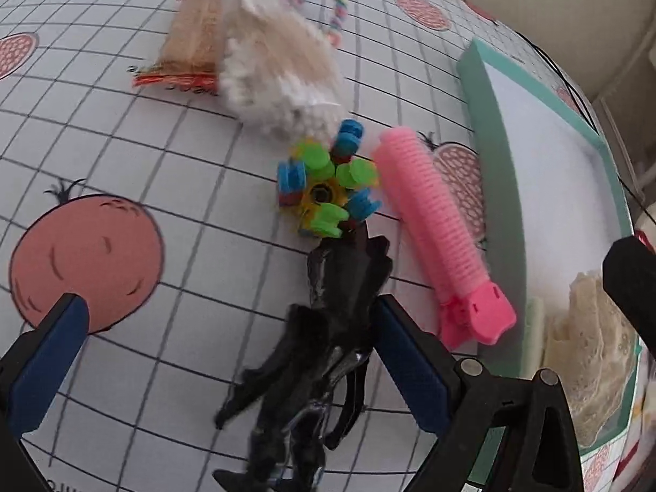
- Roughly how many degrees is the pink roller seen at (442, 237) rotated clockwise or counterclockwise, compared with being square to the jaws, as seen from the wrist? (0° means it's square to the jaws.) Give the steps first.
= Ends: upper (387, 131); lower (482, 349)
Axis, lower to upper (right, down, forward): (-0.38, -0.91, 0.18)
Fingers: (-0.30, -0.39, 0.87)
Result: CCW by 21°
